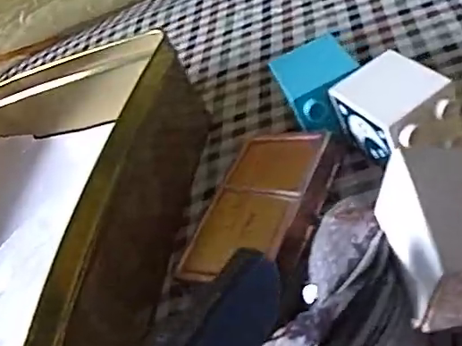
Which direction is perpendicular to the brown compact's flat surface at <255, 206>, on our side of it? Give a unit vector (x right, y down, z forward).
x=-0.47, y=-0.69, z=-0.56

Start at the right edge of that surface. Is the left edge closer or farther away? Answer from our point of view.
Farther away

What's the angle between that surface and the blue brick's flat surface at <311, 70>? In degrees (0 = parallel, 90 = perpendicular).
3°

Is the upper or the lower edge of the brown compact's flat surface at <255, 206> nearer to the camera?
Lower

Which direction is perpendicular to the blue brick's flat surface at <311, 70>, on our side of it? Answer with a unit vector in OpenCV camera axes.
x=-0.47, y=-0.65, z=-0.59

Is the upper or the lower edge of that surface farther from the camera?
Upper

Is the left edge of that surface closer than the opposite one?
No

